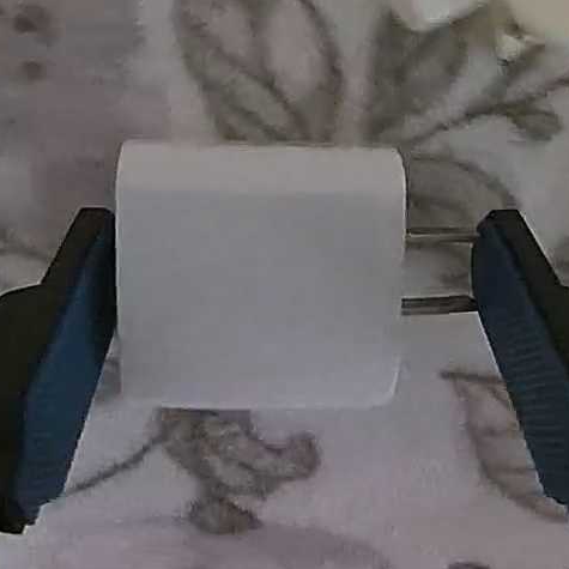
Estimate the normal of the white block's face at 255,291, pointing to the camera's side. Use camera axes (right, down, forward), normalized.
[-0.01, 0.27, -0.96]
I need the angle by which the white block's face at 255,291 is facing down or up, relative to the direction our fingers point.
19 deg up
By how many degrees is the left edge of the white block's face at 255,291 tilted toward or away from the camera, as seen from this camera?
3 deg away
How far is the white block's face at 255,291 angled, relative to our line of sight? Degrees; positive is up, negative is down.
-16
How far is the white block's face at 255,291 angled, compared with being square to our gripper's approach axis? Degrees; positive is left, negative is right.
1
